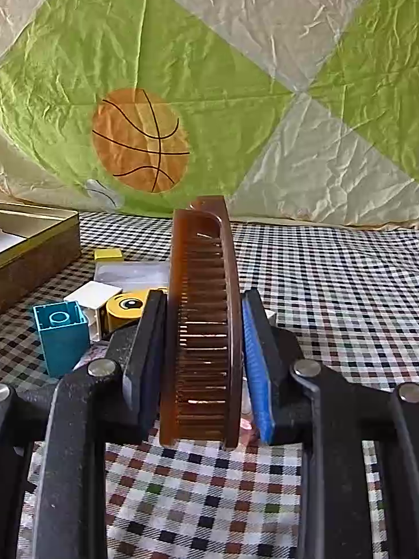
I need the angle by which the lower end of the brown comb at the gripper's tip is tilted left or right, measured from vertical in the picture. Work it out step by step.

Ends: lower (205,448); upper (201,196)
Result: Right by 1 degree.

